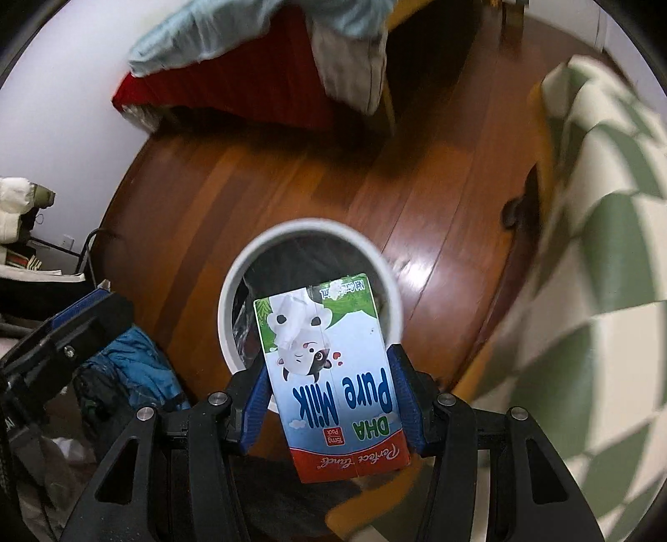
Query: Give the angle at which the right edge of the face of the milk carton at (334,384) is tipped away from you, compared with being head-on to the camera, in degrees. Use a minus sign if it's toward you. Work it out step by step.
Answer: Normal (right, down, forward): [-0.09, -0.28, -0.96]
Result: -5
